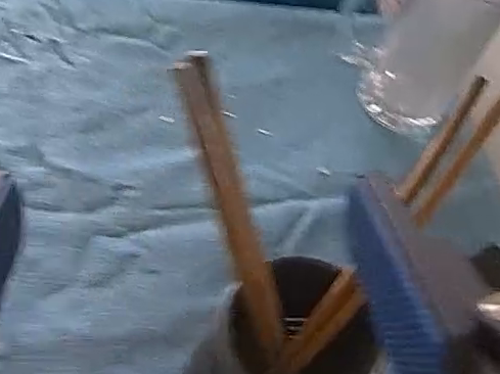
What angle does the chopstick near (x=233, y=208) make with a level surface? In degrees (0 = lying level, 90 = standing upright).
55°
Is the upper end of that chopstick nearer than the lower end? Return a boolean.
True
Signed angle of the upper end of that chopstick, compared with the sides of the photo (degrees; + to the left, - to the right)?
17
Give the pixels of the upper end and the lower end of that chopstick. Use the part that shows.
(x=186, y=54) and (x=280, y=361)
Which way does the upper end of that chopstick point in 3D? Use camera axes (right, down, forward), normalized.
(-0.22, -0.78, -0.59)
